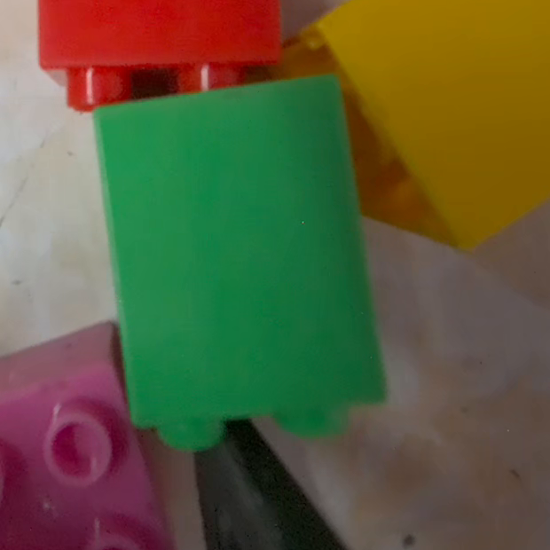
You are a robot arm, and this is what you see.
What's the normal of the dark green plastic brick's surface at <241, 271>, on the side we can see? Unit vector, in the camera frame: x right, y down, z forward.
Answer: x=0.21, y=0.20, z=-0.96
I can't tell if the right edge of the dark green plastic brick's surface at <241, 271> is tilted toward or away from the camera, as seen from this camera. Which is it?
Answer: away
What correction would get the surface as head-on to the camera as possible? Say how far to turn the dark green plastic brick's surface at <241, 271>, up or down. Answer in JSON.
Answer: {"turn": "up", "degrees": 12}
